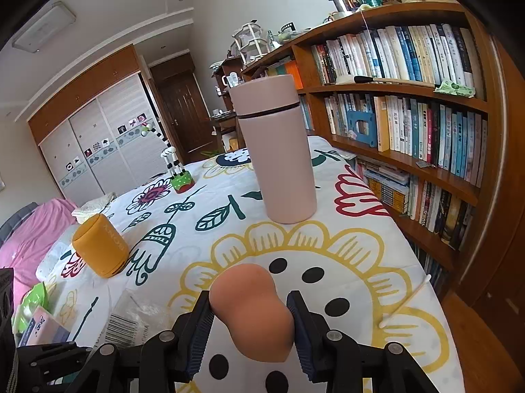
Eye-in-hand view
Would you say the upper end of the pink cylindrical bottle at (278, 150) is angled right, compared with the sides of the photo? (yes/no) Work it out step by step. Ends: upper (260, 78); lower (292, 224)
Result: No
